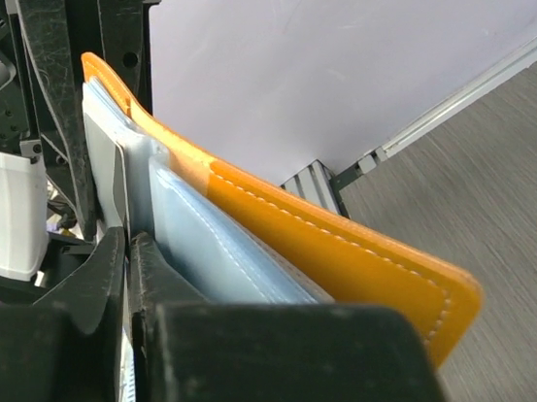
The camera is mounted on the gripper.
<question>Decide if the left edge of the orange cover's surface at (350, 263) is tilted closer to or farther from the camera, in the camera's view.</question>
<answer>Farther</answer>
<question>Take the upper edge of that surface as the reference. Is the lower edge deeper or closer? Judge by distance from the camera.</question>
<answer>Deeper</answer>
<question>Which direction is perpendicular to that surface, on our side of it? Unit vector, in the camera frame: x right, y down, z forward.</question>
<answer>x=-0.56, y=0.26, z=-0.79</answer>
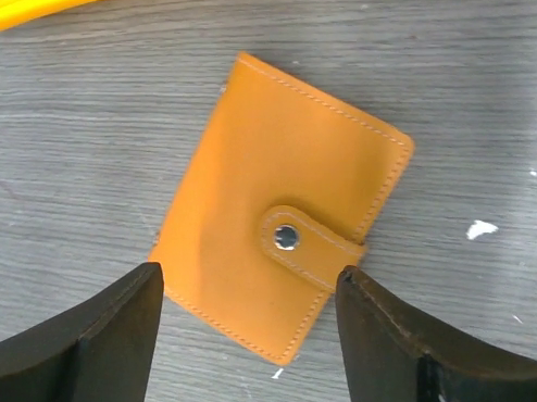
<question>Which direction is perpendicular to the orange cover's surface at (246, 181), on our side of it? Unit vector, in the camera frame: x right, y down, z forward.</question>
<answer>x=-0.27, y=0.10, z=-0.96</answer>
